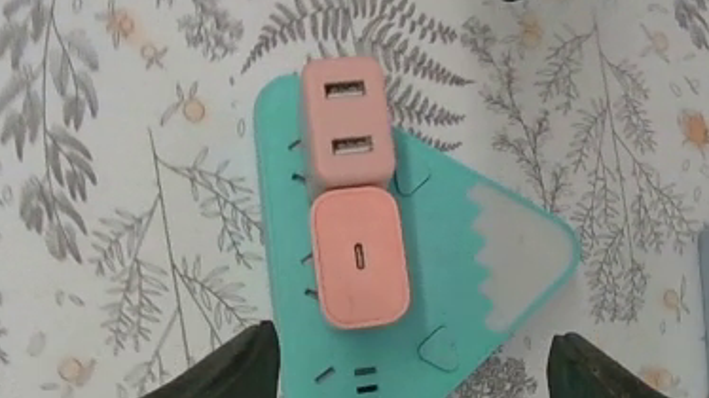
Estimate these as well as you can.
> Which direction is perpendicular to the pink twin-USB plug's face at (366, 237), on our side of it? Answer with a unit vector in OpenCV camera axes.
[0.08, -0.21, -0.97]
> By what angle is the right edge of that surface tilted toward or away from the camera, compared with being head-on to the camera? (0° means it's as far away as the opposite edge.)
Away from the camera by 6°
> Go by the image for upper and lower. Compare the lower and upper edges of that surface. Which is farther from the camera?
The upper edge
